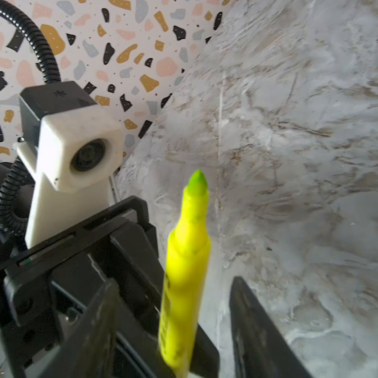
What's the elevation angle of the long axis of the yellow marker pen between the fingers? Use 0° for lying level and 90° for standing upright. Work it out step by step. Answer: Ends: lower (x=172, y=376); upper (x=198, y=170)
Axis, upper to lower (right, down, forward): x=-0.12, y=0.87, z=0.48
Up: x=-0.69, y=-0.39, z=-0.61
Result: 34°
